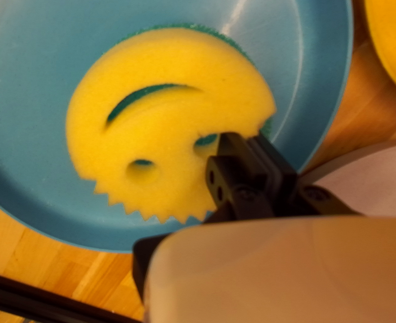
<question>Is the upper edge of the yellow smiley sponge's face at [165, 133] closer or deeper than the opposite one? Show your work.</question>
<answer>Normal (right, down, forward): x=0.19, y=0.55, z=-0.81
Result: Closer</answer>
